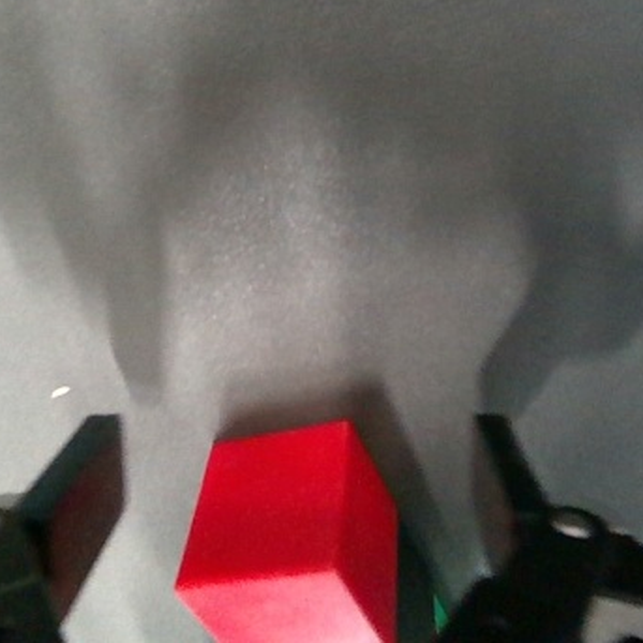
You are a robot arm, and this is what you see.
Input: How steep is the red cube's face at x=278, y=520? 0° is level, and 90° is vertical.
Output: 88°.
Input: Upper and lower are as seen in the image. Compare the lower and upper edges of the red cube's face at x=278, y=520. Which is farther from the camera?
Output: Upper.
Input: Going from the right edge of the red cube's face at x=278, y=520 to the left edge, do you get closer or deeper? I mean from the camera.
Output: Deeper.
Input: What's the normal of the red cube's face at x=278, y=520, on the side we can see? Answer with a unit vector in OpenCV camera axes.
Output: x=-0.31, y=-0.73, z=-0.61
